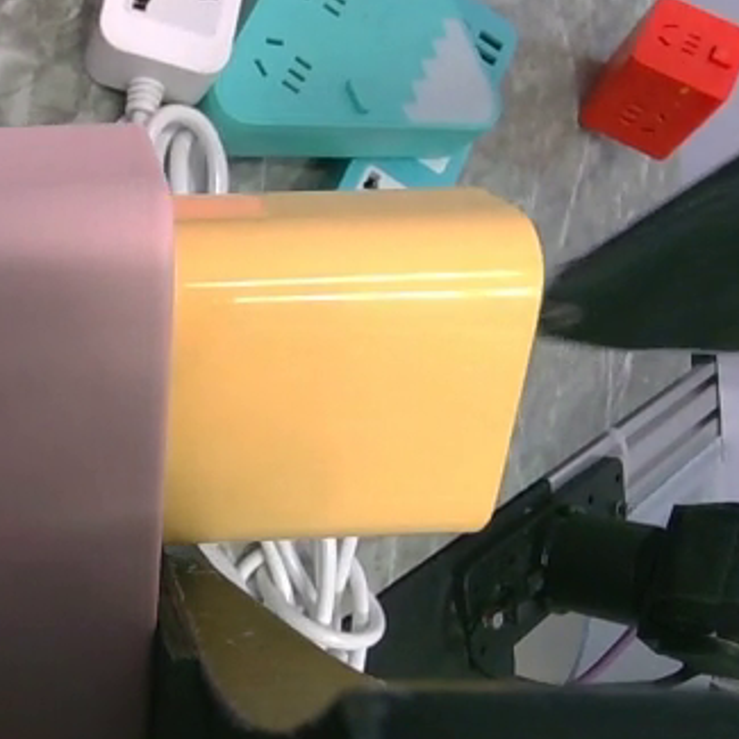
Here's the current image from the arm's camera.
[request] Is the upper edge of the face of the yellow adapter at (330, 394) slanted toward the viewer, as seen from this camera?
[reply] yep
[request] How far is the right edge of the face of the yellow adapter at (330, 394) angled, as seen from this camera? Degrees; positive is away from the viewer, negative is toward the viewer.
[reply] 20
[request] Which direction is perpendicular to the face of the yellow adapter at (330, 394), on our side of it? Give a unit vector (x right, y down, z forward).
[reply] (0.34, 0.42, -0.84)
